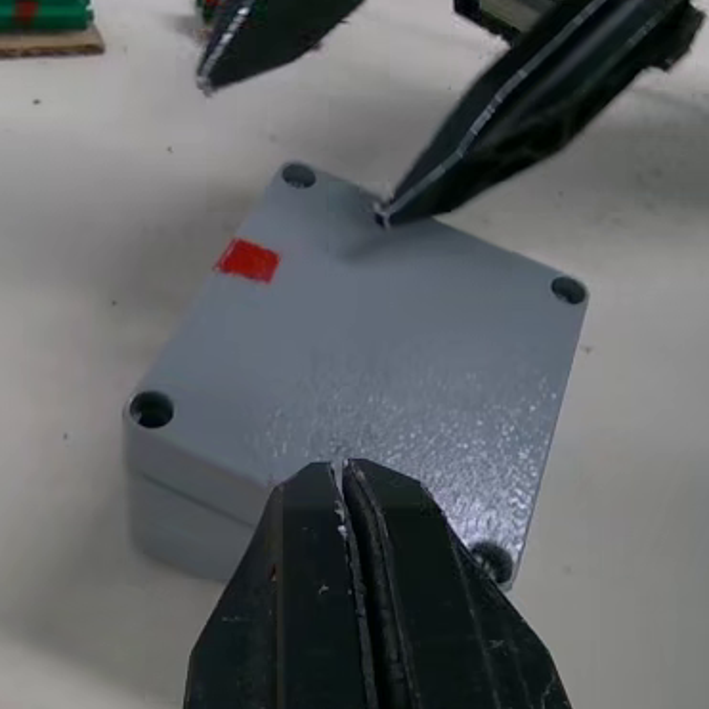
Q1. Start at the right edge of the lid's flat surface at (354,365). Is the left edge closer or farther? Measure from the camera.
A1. Closer

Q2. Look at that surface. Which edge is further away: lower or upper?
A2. Upper

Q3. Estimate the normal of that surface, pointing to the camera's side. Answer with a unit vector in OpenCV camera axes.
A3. (0.26, -0.57, -0.78)

